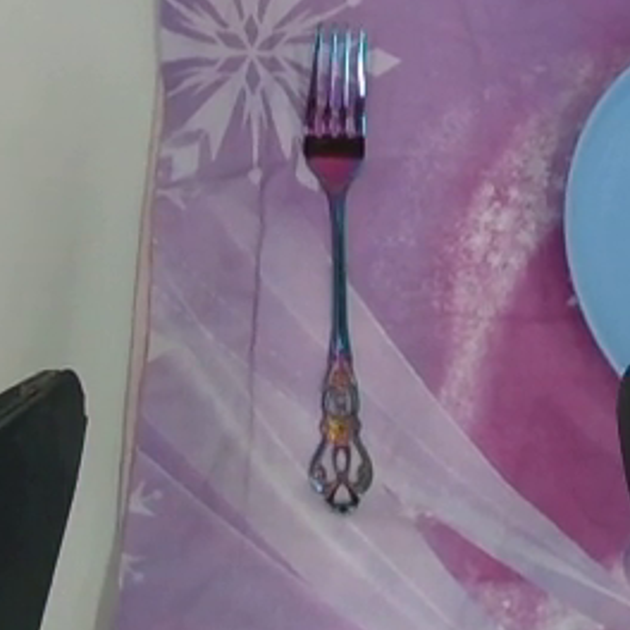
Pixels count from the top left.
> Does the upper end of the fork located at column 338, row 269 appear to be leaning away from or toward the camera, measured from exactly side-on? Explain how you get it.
Ends: upper column 333, row 27; lower column 342, row 511
Axis, lower to upper (right, down, forward): (-0.01, -0.99, 0.15)
Result: Away
